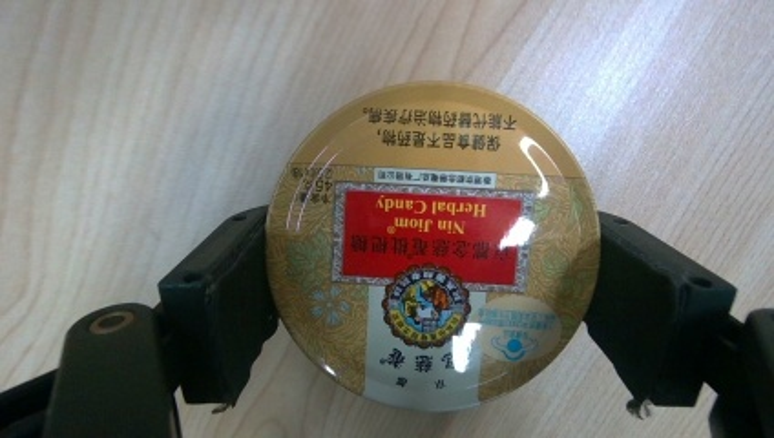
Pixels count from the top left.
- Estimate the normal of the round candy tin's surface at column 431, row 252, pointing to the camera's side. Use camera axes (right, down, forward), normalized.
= x=-0.03, y=0.09, z=-0.99
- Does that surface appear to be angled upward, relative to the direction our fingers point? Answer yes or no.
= Yes.
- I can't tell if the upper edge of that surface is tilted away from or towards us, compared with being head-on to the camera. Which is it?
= Towards.
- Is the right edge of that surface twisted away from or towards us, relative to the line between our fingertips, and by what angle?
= 2° towards.
